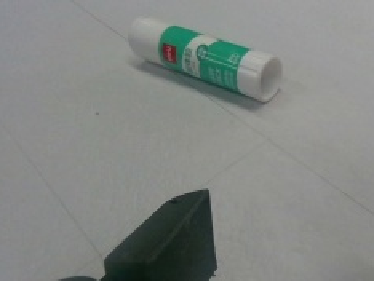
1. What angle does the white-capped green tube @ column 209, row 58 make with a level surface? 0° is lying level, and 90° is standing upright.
1°
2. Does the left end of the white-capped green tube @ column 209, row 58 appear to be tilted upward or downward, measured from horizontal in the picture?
up
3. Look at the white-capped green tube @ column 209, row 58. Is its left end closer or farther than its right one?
farther
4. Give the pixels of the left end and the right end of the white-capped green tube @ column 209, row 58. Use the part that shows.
column 129, row 32 and column 279, row 82
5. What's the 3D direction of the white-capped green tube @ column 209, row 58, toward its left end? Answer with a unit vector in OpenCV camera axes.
[-0.74, -0.32, 0.60]
